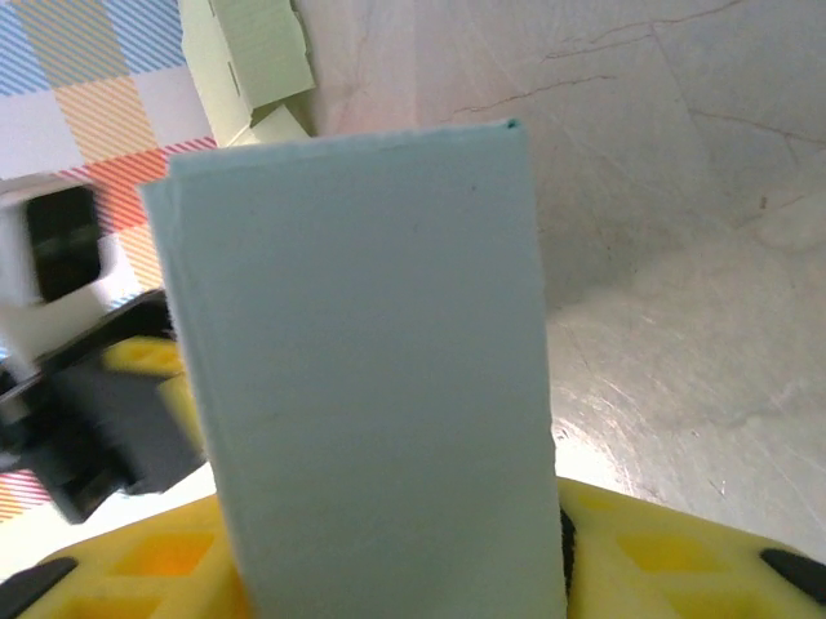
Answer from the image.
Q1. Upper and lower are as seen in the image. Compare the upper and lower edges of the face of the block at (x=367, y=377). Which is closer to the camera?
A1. upper

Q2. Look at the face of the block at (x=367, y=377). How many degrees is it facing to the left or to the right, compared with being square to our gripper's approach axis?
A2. 9° right

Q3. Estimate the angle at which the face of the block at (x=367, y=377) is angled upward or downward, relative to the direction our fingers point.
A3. 17° up

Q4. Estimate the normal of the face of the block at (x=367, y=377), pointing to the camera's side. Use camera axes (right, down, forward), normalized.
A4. [0.15, 0.15, -0.98]

